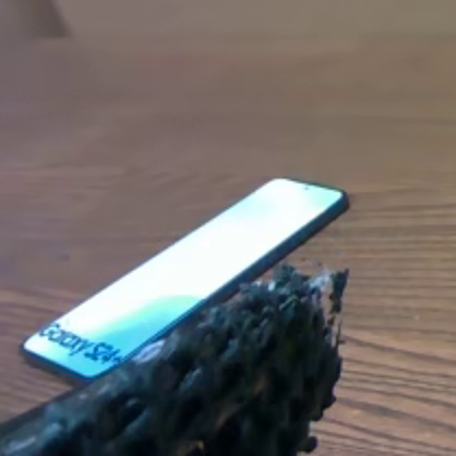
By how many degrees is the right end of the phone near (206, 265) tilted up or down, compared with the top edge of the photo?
33° up
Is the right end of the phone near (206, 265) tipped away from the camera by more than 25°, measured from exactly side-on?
no
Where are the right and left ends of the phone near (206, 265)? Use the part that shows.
(335, 179) and (39, 375)
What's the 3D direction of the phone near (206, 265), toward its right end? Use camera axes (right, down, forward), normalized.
x=0.78, y=-0.55, z=0.31
